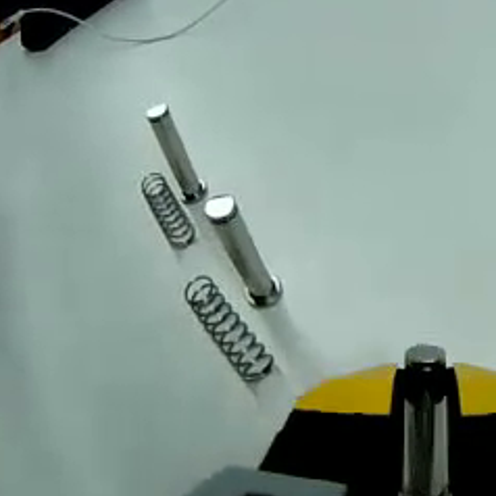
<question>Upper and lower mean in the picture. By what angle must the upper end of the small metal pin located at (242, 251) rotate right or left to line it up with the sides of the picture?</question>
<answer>turn it right by 28°</answer>
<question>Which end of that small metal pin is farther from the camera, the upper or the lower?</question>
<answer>the lower end</answer>
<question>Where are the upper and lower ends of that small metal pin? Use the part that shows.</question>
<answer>(215, 197) and (271, 304)</answer>
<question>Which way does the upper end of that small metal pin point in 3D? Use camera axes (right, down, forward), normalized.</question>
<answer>x=-0.29, y=-0.58, z=-0.76</answer>
